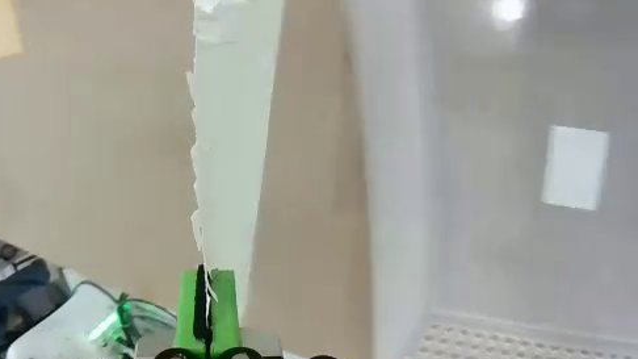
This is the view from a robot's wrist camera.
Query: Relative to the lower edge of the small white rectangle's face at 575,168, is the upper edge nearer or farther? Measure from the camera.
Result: Nearer
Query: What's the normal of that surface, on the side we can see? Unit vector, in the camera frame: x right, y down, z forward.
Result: x=-0.48, y=0.43, z=-0.77
